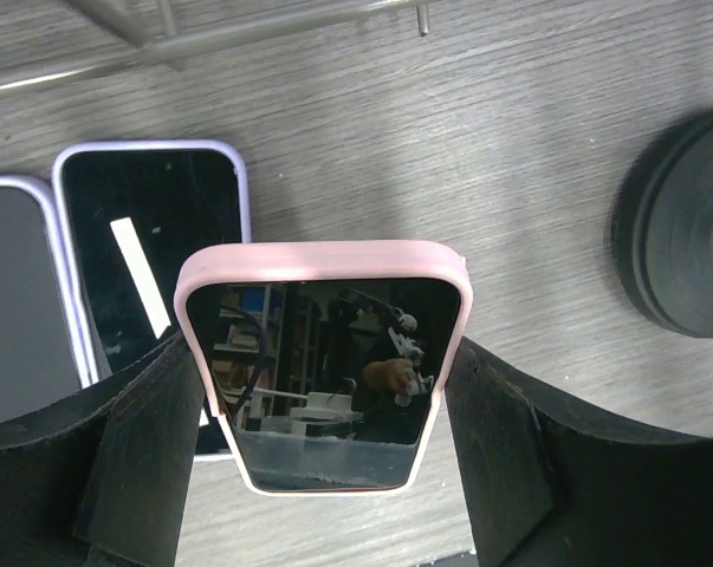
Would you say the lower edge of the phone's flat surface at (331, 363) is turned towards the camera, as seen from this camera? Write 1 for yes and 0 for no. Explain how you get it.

Normal (right, down, forward): x=0.04, y=0.63, z=-0.78
Result: 0

